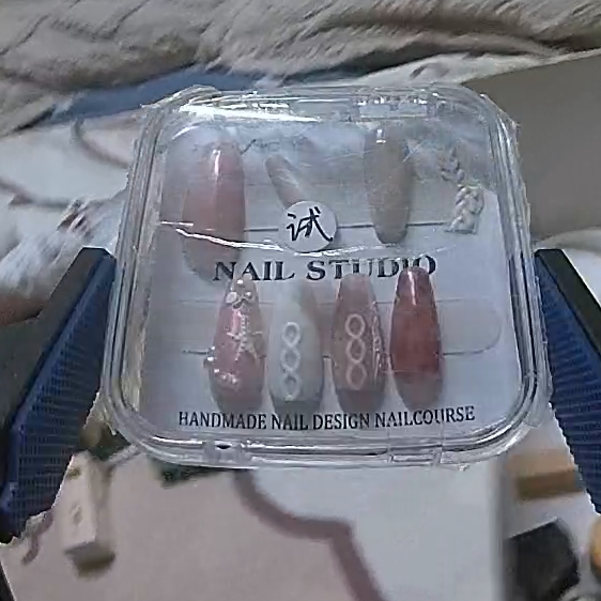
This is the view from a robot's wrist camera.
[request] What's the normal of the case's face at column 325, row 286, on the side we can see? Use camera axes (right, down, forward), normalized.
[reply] [-0.13, -0.33, -0.93]
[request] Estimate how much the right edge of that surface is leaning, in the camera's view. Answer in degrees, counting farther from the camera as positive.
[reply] -6
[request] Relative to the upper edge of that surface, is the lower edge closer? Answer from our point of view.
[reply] yep
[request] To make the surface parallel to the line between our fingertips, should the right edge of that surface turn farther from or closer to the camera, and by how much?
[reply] turn it farther from the camera by 6 deg
